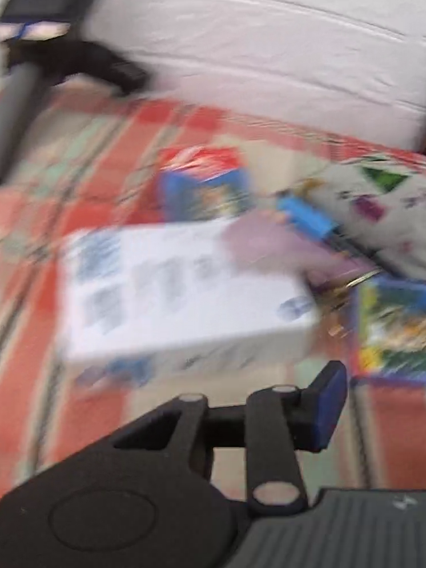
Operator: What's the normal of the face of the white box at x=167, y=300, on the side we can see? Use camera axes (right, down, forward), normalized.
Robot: [0.06, -0.62, -0.79]
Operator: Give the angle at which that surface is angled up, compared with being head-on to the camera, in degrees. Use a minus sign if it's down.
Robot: 36
